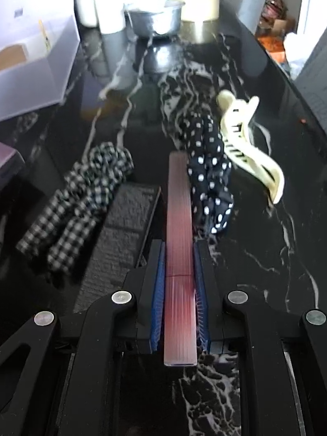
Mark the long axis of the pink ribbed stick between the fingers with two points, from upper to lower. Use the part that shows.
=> x=179, y=152 and x=178, y=366
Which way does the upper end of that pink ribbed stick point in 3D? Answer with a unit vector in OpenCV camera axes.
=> x=0.04, y=-0.82, z=0.57
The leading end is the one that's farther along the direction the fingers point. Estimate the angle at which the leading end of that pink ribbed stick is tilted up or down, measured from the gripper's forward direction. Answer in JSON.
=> {"direction": "up", "degrees": 31}
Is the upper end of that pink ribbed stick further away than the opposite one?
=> Yes
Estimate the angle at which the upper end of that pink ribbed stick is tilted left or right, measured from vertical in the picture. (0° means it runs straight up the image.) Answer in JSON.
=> {"direction": "none", "degrees": 0}
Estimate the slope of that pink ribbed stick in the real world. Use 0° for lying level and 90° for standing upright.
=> 4°
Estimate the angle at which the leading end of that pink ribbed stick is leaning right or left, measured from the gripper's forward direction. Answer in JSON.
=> {"direction": "none", "degrees": 0}
